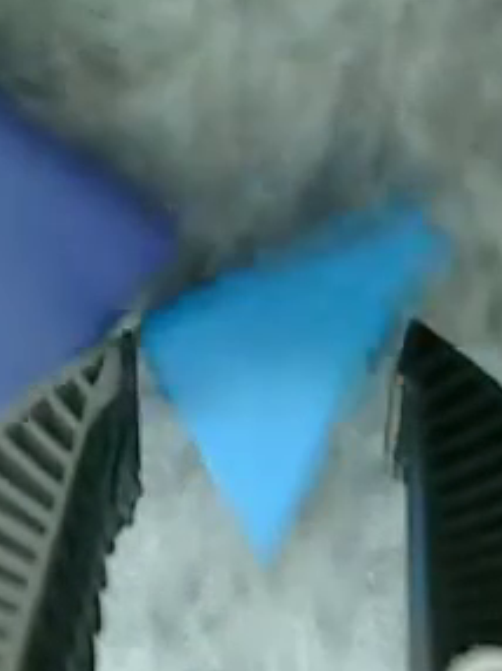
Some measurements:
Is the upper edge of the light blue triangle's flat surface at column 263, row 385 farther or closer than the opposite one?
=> closer
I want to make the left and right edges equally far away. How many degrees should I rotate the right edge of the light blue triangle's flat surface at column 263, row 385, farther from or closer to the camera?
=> turn it farther from the camera by 8 deg
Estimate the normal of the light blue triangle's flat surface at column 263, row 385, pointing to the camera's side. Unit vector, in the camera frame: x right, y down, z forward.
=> [-0.14, 0.28, -0.95]
